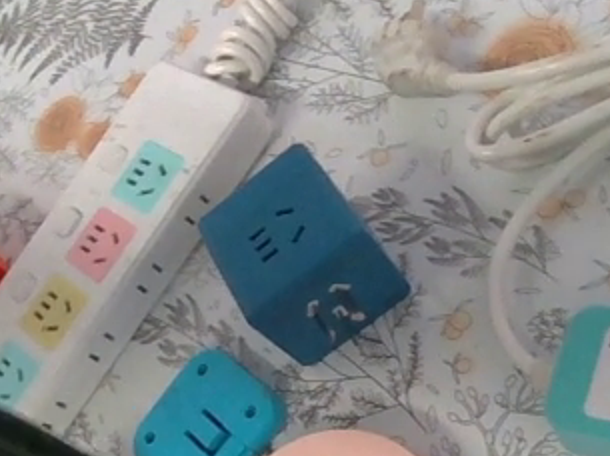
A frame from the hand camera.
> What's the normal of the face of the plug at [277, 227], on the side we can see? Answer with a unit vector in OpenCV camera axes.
[-0.43, -0.47, -0.77]
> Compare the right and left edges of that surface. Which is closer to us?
the right edge
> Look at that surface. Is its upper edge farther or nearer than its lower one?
farther
